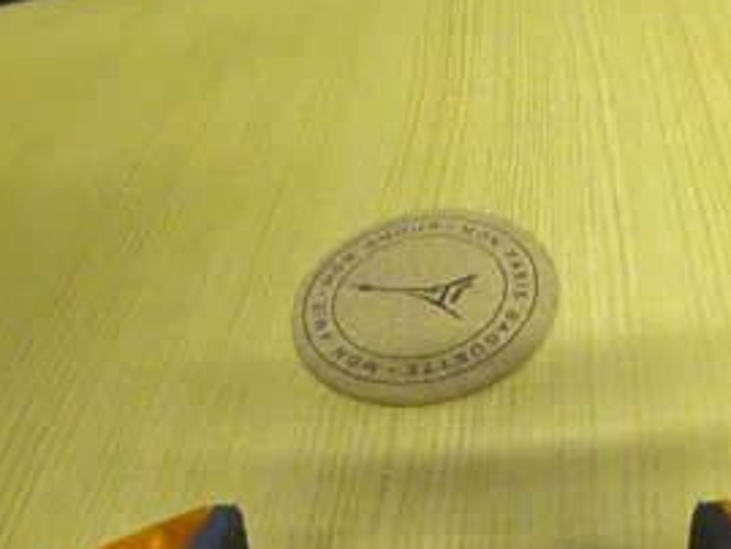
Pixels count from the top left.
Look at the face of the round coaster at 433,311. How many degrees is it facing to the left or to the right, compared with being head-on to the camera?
Left by 15 degrees.
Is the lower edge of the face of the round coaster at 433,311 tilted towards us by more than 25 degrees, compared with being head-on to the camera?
Yes.
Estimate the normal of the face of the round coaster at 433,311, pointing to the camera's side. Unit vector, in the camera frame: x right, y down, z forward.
(-0.25, -0.68, -0.69)
